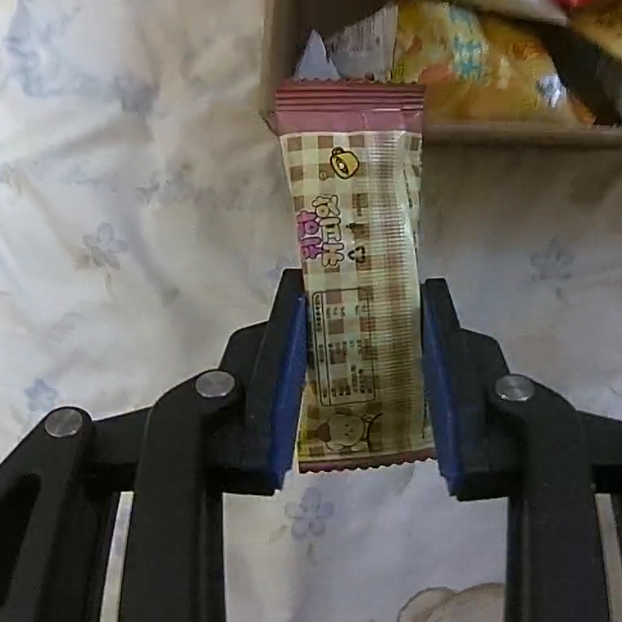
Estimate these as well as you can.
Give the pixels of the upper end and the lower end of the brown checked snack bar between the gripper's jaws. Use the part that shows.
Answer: column 356, row 79 and column 370, row 469
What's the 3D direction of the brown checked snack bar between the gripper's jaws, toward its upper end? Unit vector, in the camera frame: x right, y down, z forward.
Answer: x=-0.02, y=-1.00, z=0.00
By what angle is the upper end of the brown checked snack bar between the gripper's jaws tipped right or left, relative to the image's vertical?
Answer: Left by 2 degrees
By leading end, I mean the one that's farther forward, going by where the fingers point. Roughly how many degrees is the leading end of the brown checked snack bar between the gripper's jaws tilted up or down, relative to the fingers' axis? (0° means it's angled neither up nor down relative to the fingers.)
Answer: Up by 58 degrees
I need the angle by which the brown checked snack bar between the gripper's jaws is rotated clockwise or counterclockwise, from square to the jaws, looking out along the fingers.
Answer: Counterclockwise by 2 degrees
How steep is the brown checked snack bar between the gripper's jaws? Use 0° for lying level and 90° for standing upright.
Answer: 13 degrees
